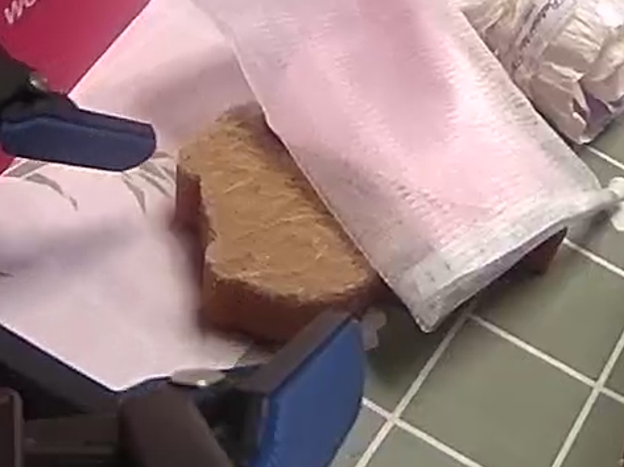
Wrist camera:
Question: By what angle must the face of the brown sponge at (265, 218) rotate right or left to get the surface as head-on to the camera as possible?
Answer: Turn it left by 5°

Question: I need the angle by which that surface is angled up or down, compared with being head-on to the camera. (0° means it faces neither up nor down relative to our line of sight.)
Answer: Up by 36°

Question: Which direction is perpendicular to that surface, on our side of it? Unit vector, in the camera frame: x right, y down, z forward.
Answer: (0.10, -0.58, -0.81)

